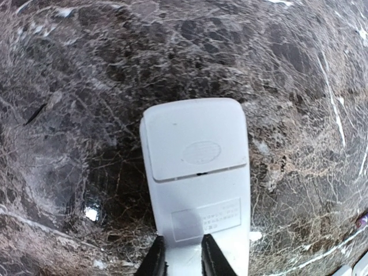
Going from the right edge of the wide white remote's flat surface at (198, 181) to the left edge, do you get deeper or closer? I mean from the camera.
closer
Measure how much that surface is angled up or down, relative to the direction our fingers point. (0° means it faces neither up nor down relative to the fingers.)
19 degrees up
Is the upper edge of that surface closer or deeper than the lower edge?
closer
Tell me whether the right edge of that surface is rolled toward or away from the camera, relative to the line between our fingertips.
away
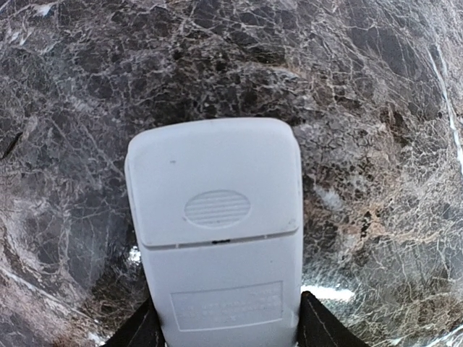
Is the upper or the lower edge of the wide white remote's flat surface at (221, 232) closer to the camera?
upper
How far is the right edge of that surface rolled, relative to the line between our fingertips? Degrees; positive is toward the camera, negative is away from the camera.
-4
